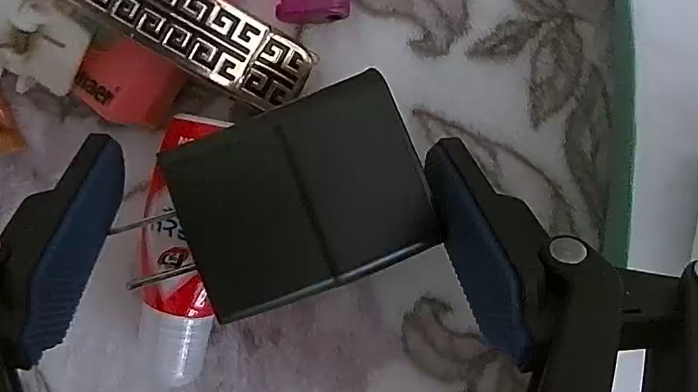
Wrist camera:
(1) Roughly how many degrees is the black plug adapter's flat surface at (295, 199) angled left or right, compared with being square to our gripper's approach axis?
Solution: 0°
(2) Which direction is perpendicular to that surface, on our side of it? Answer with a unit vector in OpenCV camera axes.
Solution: [0.16, -0.01, -0.99]
